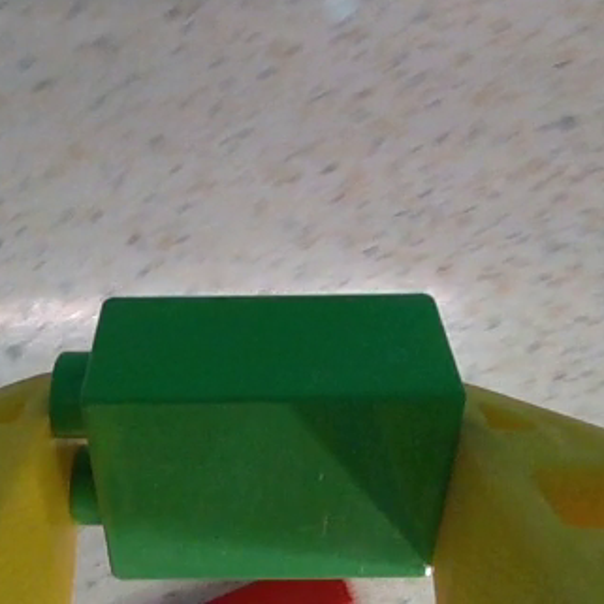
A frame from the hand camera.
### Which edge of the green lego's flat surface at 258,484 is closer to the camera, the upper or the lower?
Upper

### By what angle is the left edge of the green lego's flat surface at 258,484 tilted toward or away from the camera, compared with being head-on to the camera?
2 degrees toward

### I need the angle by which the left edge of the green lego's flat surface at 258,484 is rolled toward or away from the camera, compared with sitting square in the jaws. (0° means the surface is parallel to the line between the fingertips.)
1 degree toward

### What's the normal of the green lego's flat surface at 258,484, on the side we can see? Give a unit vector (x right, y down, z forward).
(0.07, 0.61, -0.79)

